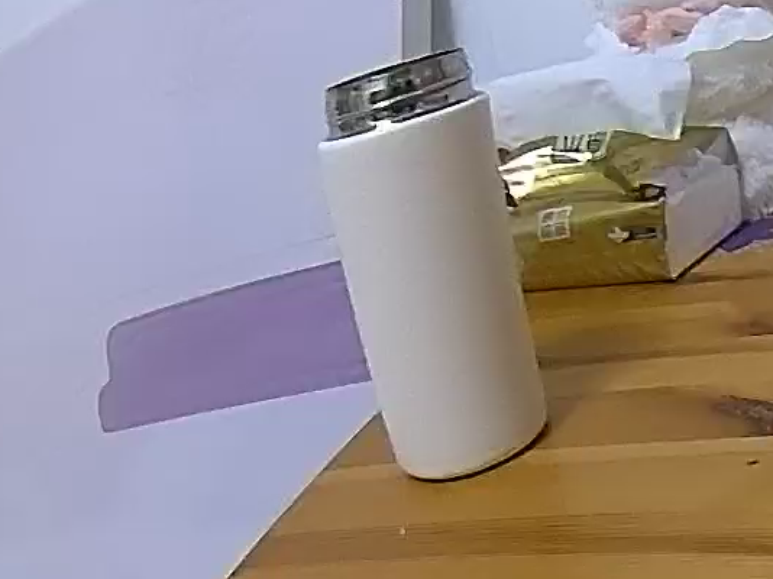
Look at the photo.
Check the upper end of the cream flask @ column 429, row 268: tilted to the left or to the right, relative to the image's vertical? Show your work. Ends: upper column 398, row 61; lower column 476, row 474
Result: left
